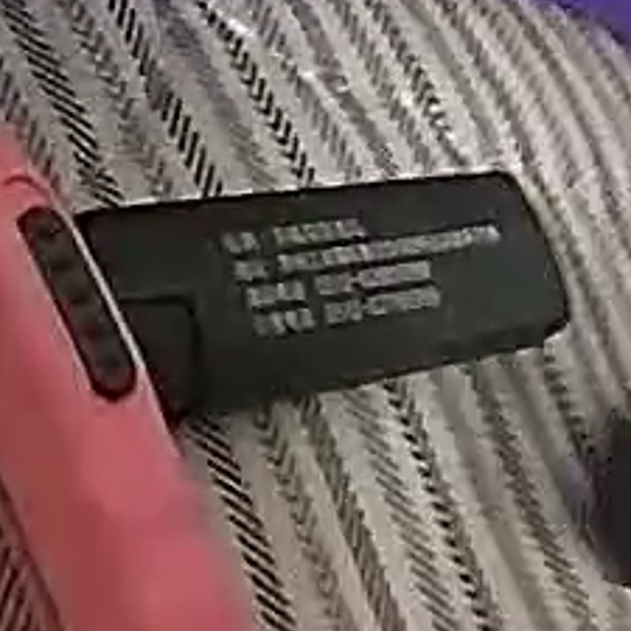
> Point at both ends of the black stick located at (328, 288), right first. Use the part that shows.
(568, 262) and (85, 313)
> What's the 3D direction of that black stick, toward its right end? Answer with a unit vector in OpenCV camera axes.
[0.68, -0.08, 0.73]
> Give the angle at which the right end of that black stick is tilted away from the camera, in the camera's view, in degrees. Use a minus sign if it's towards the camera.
49
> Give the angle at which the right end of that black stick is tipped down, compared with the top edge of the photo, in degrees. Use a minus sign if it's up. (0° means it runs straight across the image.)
-6
